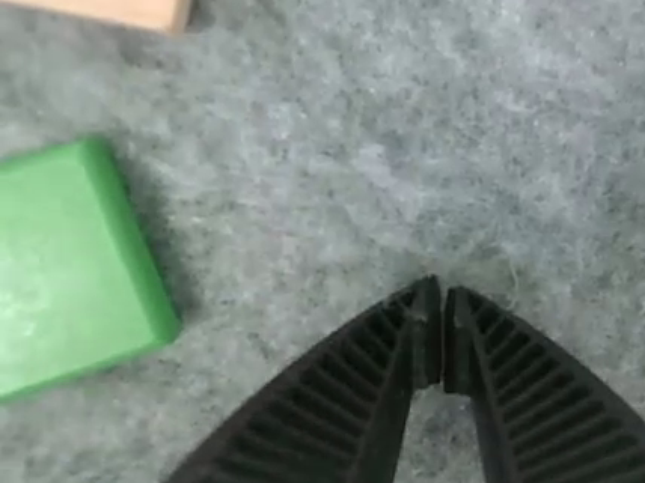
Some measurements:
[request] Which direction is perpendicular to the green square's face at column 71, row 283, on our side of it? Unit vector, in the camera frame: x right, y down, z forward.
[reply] x=-0.08, y=0.14, z=-0.99
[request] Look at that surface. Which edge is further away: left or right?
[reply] Left.
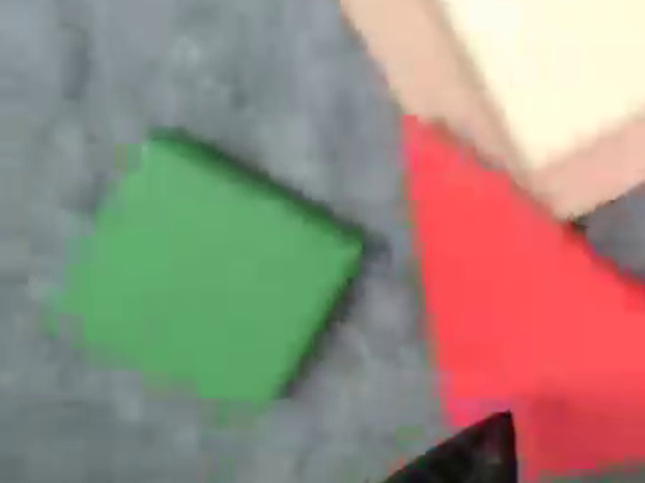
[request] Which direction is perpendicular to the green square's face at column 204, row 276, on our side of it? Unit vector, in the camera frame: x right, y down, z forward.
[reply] x=-0.12, y=0.27, z=-0.96
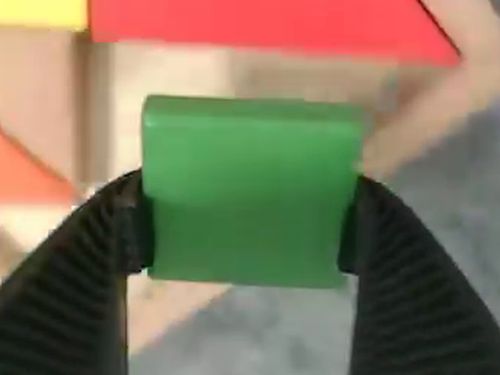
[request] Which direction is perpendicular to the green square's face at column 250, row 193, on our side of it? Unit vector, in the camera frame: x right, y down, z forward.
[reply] x=-0.03, y=0.54, z=-0.84
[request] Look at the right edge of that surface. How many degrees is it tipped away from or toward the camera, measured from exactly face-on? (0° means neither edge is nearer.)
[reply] Toward by 2 deg.
